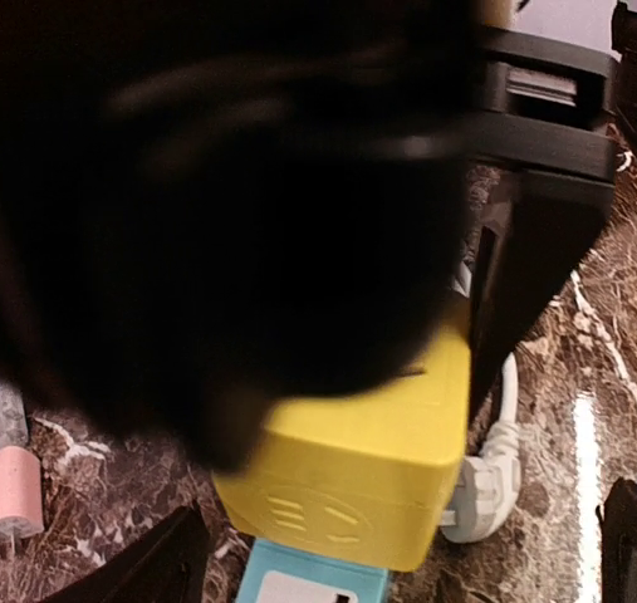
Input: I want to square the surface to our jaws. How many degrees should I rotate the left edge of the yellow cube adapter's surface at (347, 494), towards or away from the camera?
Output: Turn it towards the camera by 11 degrees
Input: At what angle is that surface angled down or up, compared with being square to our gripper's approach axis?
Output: Down by 11 degrees
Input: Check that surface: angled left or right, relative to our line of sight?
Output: Left
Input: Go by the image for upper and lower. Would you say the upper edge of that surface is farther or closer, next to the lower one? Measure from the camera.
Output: Closer
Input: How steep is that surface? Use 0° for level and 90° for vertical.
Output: 76 degrees
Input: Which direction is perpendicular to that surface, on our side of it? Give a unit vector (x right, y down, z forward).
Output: [-0.30, 0.56, -0.78]
